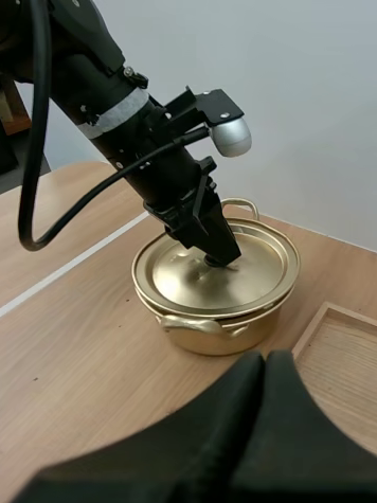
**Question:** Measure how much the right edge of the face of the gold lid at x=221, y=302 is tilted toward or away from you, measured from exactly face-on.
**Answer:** 5 degrees toward

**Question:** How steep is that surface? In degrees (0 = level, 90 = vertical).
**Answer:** 1 degree

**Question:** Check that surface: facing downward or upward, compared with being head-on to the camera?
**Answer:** Up

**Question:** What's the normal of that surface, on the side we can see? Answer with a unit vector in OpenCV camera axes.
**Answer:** x=-0.09, y=-0.79, z=-0.60

